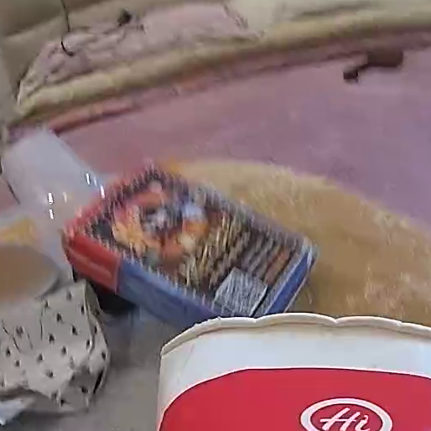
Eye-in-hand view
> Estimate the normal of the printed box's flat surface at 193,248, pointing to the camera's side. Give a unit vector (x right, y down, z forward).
(0.18, -0.65, -0.74)
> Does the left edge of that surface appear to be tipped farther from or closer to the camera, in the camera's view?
Closer
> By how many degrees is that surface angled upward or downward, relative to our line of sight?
37 degrees up
